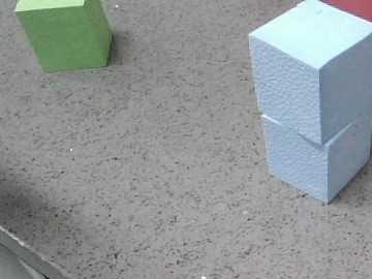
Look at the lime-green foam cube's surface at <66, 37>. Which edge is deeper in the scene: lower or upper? Lower
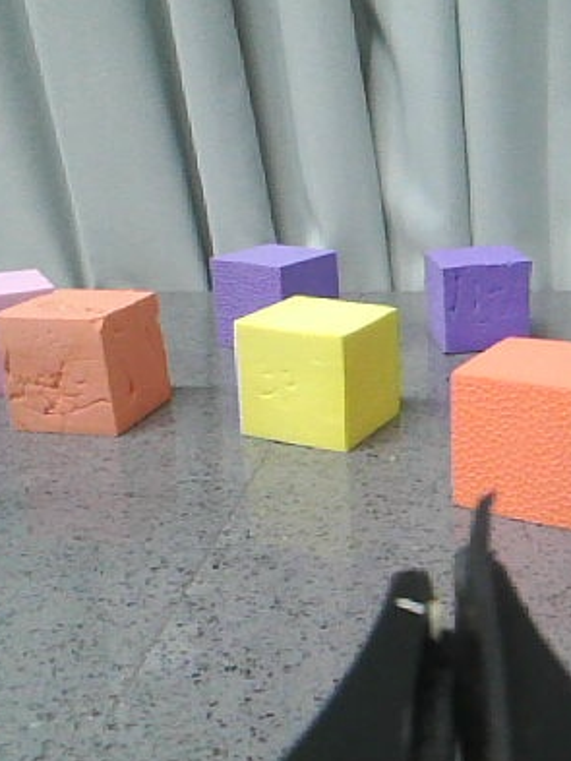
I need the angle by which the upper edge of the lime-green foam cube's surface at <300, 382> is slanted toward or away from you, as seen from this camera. 20 degrees toward
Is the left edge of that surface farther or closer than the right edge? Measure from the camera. Farther
